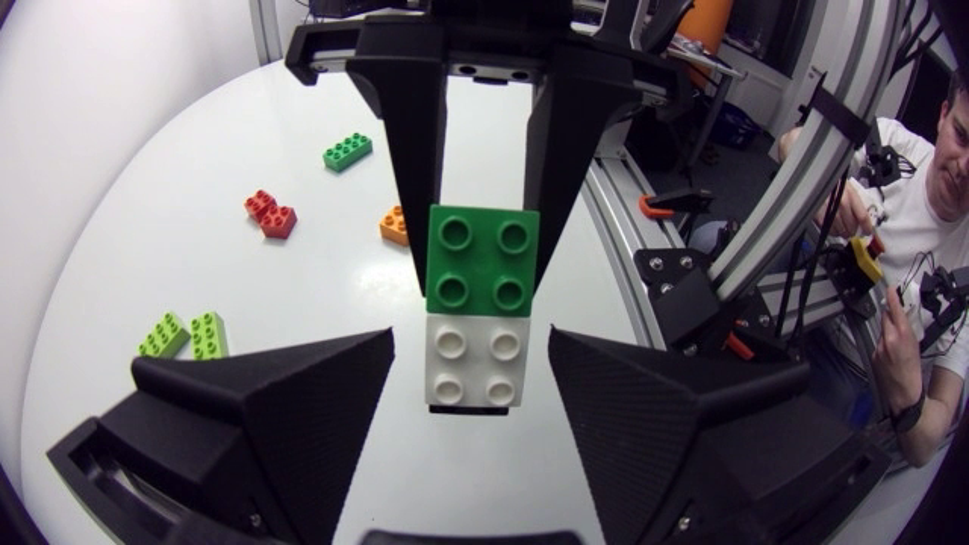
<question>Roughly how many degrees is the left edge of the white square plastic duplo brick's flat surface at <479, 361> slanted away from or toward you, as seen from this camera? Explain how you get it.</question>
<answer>Normal (right, down, forward): [0.10, 0.11, -0.99]
Result: Toward by 5 degrees</answer>
